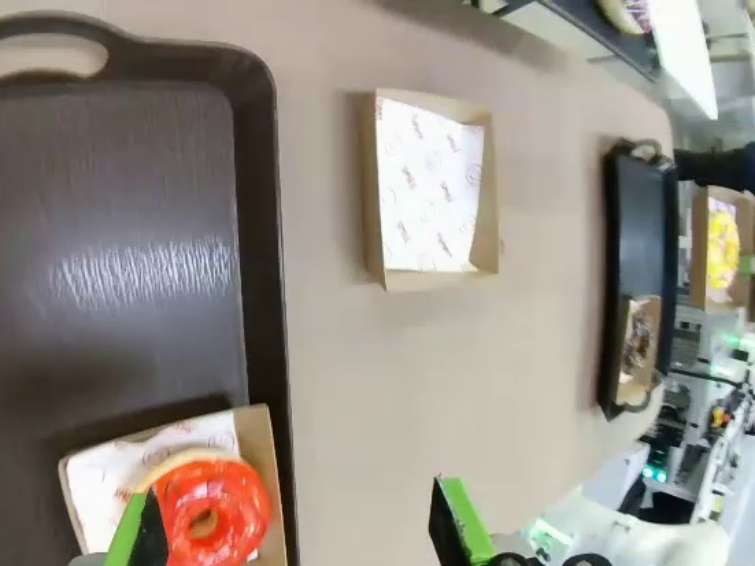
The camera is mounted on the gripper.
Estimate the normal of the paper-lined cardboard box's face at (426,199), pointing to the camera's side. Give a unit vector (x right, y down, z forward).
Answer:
[0.62, 0.09, -0.78]
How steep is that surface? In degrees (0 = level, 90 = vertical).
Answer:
1°
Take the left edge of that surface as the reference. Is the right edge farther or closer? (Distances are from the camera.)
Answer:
farther
